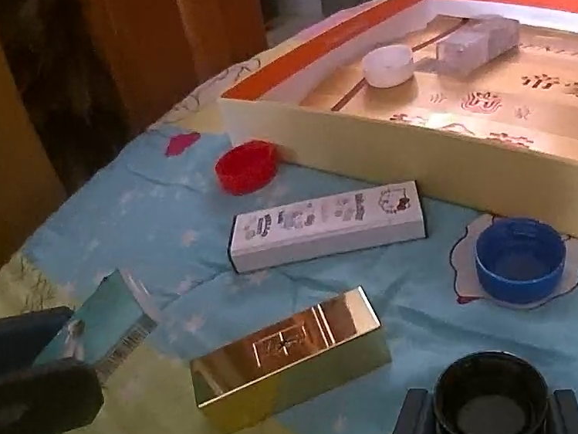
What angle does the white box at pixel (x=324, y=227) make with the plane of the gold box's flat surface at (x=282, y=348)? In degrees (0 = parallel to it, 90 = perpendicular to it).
1°
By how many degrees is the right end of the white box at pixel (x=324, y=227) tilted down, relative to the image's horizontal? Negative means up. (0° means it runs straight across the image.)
-13
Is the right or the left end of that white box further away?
left
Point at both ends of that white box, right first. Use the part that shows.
(x=421, y=206) and (x=228, y=252)
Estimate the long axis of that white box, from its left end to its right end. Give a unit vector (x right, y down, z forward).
x=0.95, y=-0.22, z=-0.20
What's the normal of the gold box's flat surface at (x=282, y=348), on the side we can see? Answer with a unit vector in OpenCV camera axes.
x=-0.28, y=-0.75, z=-0.60
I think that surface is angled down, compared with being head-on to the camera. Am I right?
nope
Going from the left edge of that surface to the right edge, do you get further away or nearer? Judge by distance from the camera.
nearer
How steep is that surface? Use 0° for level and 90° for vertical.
1°
